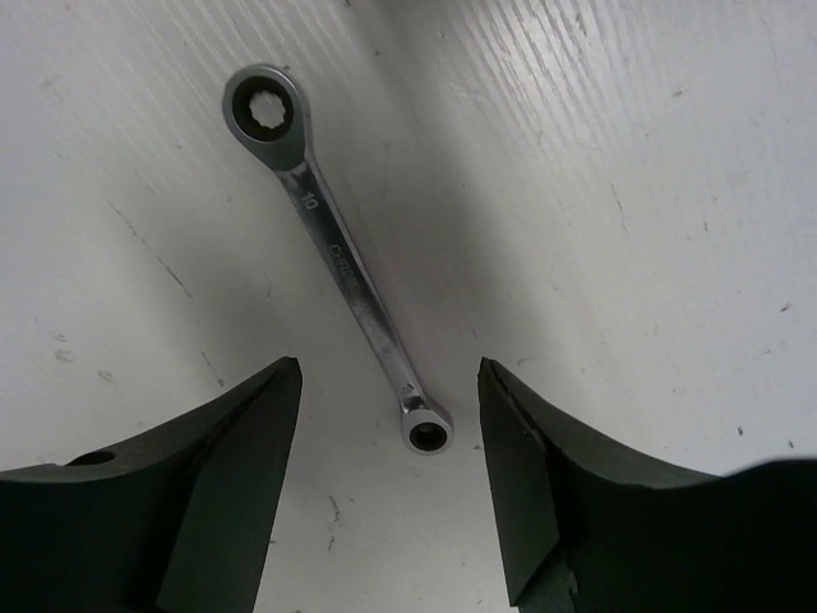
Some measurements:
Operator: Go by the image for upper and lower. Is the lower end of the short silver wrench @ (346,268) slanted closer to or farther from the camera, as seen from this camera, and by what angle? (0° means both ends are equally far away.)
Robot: 22 deg farther
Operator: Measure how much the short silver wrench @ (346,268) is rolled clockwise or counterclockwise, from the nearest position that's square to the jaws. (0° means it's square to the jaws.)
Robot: 24 deg CCW
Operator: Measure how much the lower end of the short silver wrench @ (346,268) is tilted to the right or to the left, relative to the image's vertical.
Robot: 27 deg right
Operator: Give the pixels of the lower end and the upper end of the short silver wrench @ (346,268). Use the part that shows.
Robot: (439,451) and (244,66)
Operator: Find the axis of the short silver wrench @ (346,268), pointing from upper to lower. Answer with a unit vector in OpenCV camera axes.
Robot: (0.38, 0.82, 0.43)
